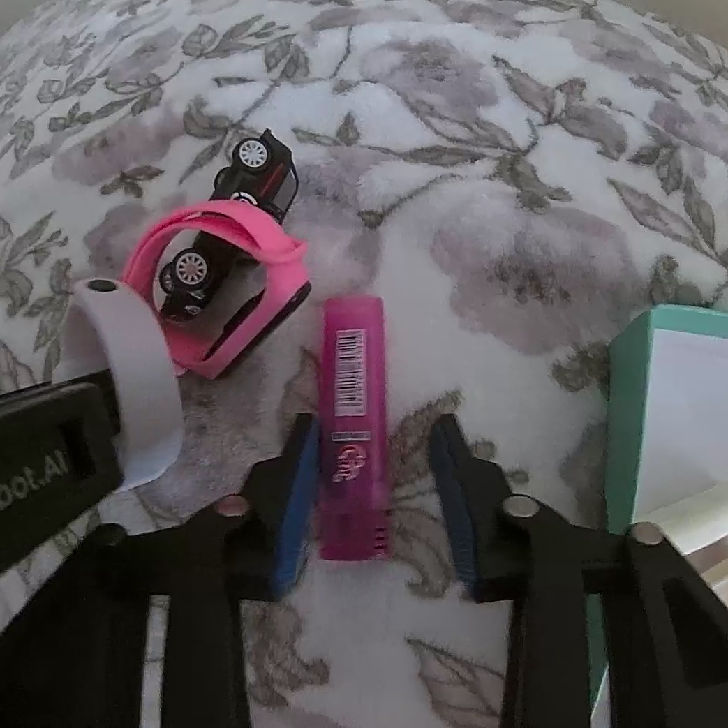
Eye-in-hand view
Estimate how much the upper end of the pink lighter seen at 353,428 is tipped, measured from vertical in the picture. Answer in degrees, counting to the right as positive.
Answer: -1
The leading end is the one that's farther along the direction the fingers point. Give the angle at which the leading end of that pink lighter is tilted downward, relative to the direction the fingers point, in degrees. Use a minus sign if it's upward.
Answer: -53
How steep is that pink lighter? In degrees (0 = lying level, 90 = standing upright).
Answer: 1 degree
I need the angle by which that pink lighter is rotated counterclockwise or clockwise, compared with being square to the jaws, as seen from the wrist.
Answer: 1 degree counterclockwise
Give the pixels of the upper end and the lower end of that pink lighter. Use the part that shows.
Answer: 352,295 and 354,560
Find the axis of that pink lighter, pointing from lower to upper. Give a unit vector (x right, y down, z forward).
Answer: (-0.01, -0.96, 0.26)
